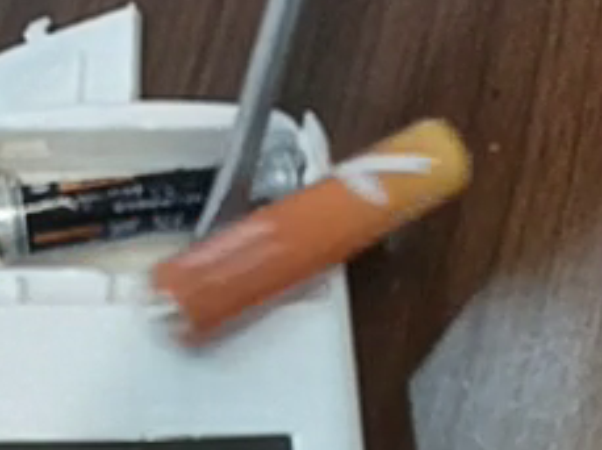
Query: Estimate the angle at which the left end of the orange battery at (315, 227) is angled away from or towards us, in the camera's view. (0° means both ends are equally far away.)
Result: 22 deg towards.
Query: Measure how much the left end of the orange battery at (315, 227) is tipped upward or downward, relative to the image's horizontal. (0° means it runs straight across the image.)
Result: 29 deg down.
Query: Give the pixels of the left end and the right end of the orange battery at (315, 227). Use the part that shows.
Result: (165, 307) and (463, 144)
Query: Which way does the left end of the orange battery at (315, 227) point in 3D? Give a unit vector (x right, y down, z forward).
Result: (-0.82, 0.44, -0.35)
